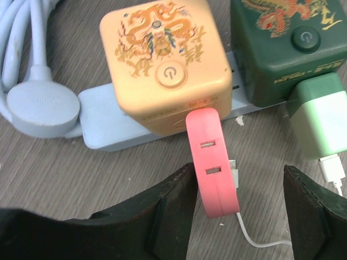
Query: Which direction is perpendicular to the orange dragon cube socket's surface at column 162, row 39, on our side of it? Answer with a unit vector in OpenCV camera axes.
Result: [-0.22, -0.23, -0.95]
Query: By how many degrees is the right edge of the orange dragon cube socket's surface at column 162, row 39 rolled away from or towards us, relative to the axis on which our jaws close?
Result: 3° away.
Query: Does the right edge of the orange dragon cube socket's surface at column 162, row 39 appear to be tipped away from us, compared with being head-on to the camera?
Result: No.
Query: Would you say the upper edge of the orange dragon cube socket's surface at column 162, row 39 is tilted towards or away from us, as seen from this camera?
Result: Away.
